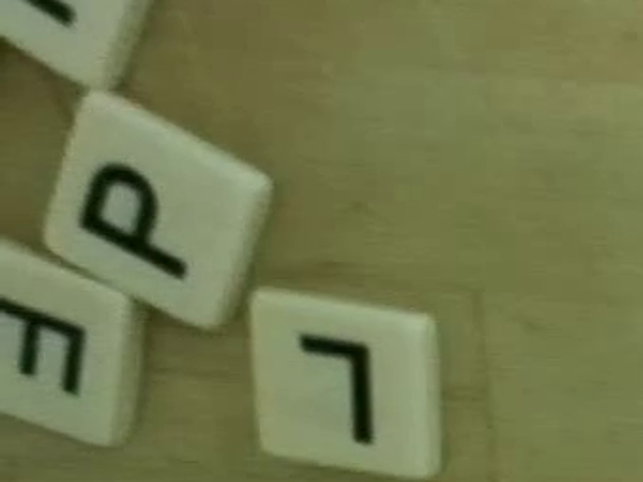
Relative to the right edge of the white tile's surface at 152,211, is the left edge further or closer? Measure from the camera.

further

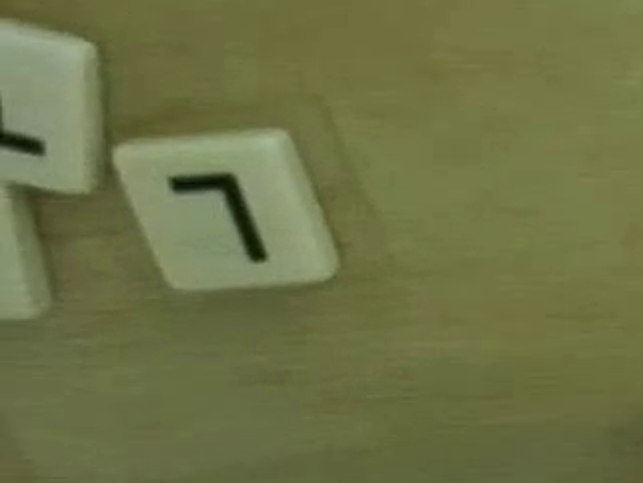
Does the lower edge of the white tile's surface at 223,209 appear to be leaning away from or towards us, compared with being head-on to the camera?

away

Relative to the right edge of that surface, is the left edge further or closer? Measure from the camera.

further

